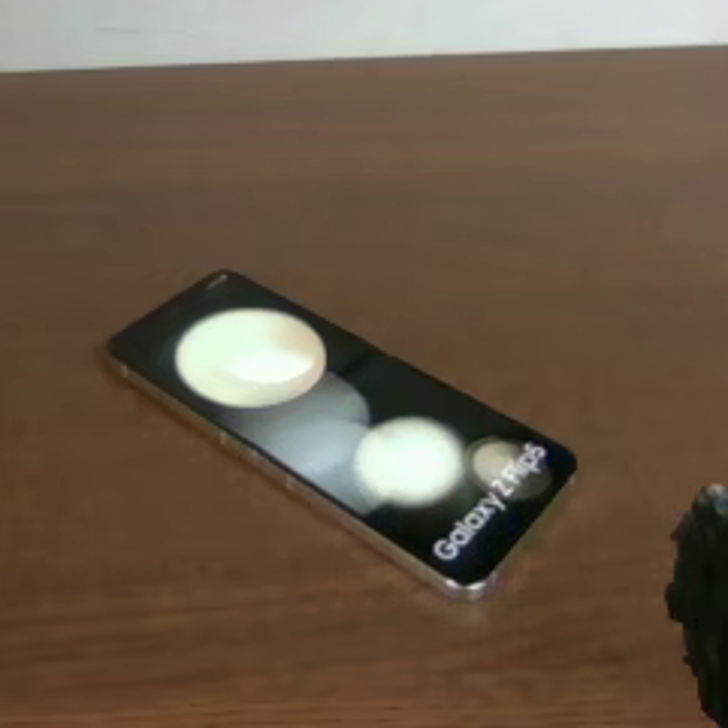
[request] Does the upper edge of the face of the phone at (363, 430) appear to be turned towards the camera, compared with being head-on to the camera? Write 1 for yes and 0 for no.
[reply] 0
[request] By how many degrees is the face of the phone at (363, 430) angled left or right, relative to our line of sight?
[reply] 3° right
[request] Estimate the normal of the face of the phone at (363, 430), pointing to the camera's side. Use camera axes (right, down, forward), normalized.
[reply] [0.04, -0.76, -0.65]
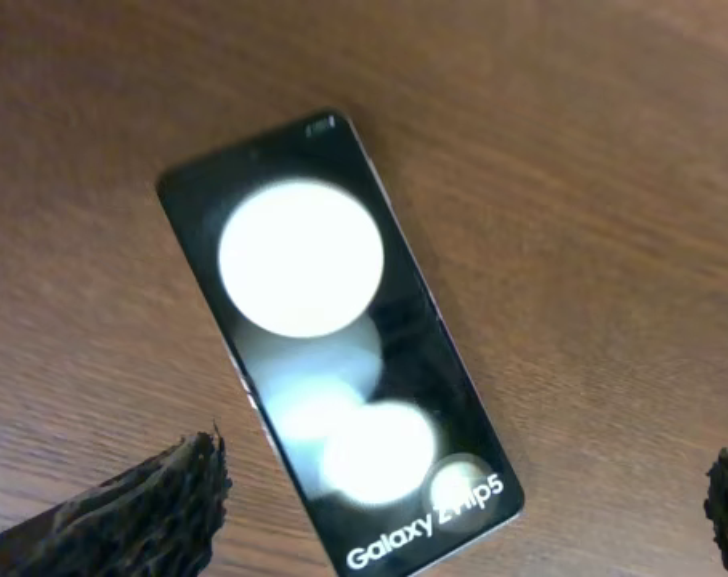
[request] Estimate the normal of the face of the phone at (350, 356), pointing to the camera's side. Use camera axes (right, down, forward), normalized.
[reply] [-0.04, -0.12, -0.99]
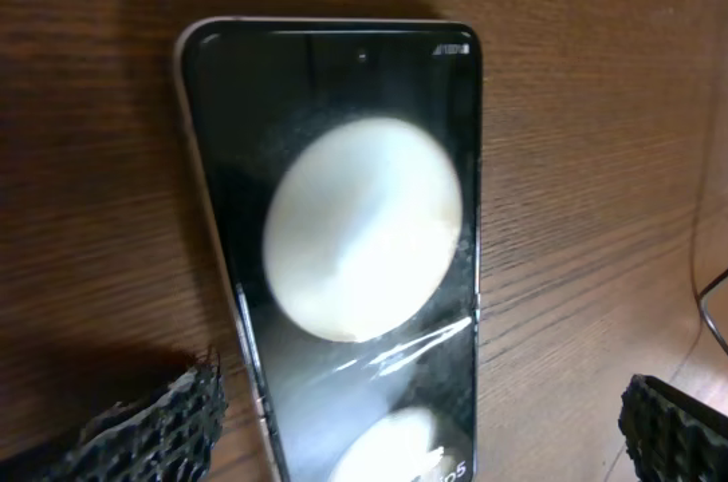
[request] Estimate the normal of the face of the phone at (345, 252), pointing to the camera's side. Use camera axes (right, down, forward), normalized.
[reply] [0.51, 0.30, -0.81]
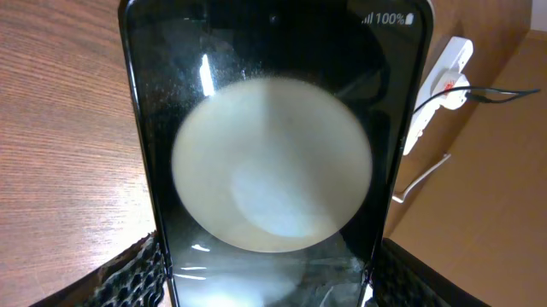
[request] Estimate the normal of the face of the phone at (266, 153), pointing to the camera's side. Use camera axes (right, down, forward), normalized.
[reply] [0.02, 0.36, -0.93]
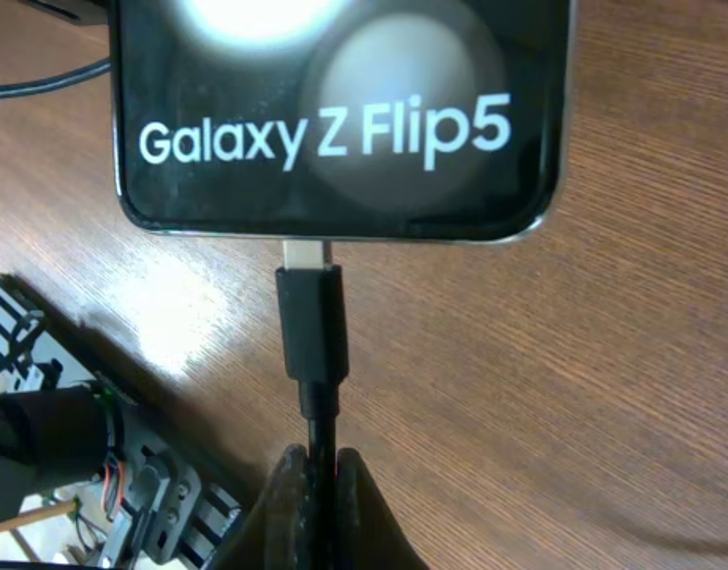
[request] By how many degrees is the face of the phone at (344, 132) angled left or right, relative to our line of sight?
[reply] 21° left
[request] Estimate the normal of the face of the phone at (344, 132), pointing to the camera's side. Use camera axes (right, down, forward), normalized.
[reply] [-0.32, 0.16, -0.93]
